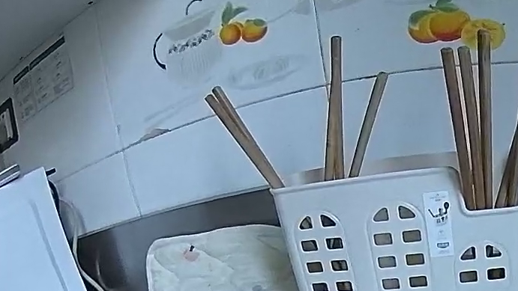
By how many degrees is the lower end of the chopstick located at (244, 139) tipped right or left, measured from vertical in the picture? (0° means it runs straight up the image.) 36 deg right
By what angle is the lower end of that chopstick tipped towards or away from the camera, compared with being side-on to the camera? 4 deg towards the camera
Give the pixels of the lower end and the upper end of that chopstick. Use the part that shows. (280, 188) and (210, 90)
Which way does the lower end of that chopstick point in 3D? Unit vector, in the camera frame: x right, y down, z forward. [0.58, 0.81, -0.04]
